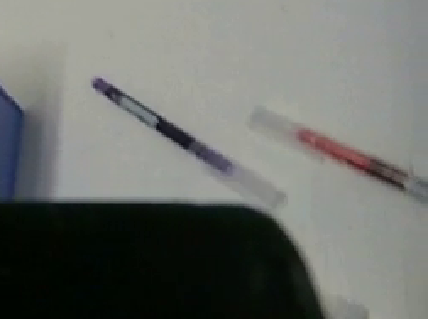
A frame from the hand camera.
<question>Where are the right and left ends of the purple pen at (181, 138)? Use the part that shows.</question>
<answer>(281, 205) and (93, 80)</answer>
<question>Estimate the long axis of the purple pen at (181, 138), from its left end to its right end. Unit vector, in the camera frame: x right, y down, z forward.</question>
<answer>[0.76, 0.54, -0.37]</answer>
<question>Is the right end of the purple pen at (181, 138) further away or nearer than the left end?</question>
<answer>nearer</answer>
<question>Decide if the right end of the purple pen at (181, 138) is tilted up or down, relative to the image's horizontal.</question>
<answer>down</answer>
